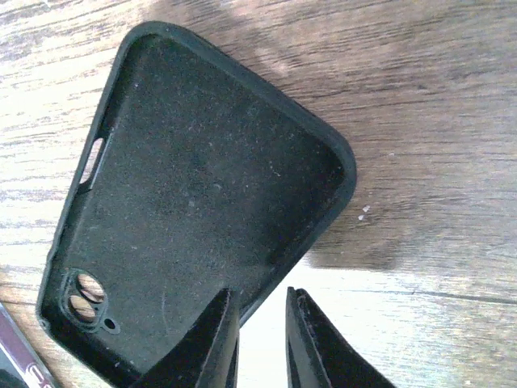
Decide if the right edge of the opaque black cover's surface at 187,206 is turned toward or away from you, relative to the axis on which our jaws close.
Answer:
Toward.
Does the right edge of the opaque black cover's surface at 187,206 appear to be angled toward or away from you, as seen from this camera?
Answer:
Toward.
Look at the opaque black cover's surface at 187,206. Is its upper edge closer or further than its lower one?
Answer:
Closer.
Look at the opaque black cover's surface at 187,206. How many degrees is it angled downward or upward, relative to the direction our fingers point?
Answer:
Up by 3°.
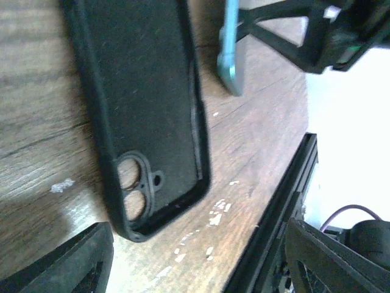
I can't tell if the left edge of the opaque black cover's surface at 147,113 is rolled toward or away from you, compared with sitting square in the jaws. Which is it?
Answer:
Toward.
